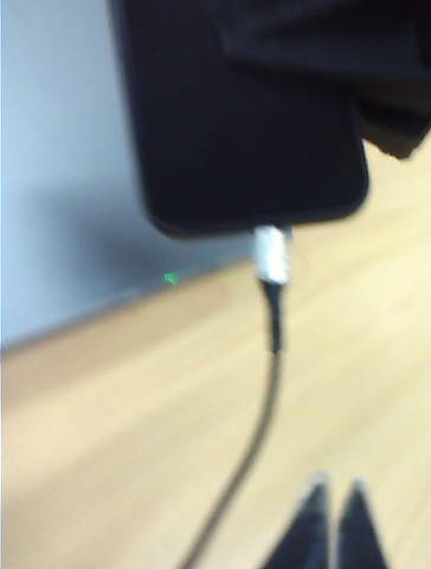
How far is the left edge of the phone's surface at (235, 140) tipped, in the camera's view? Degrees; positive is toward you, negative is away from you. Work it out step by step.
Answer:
Normal (right, down, forward): [0.04, 0.00, -1.00]
Result: 5
